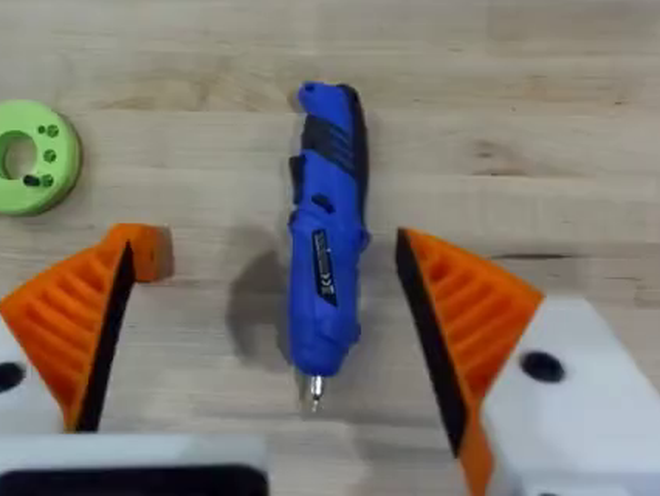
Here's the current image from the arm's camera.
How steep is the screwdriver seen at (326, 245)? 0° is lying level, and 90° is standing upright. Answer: 3 deg
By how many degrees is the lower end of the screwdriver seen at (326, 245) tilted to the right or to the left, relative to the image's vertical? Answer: left by 4 deg
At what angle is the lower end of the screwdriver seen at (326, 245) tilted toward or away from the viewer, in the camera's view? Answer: toward by 8 deg
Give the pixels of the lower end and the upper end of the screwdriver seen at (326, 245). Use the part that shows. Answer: (313, 411) and (338, 83)
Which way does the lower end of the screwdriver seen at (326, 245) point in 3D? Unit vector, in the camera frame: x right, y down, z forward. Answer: (-0.08, 0.99, -0.12)
